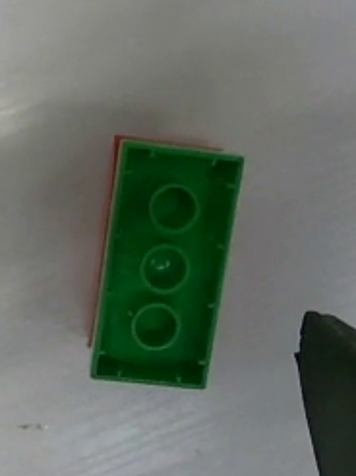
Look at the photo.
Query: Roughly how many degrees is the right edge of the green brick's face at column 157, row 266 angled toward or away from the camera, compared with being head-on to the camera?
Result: Away from the camera by 6°.
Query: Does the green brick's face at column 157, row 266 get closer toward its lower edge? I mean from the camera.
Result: Nope.
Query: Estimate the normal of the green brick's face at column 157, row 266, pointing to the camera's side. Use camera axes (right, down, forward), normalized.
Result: (0.13, 0.18, -0.98)
